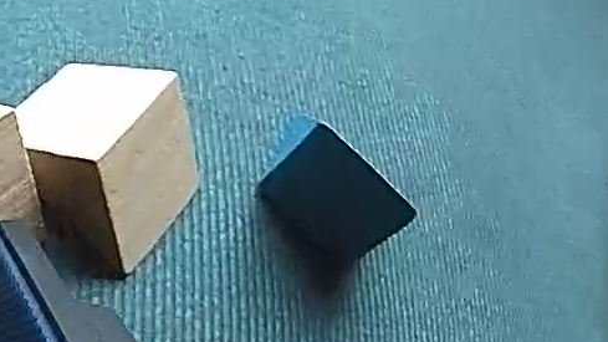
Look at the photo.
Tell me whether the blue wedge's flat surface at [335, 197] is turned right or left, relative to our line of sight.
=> Left
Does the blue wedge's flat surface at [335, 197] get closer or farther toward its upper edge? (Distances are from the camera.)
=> Closer
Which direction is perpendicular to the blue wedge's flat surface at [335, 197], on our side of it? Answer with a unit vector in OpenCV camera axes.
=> (-0.35, 0.62, -0.70)
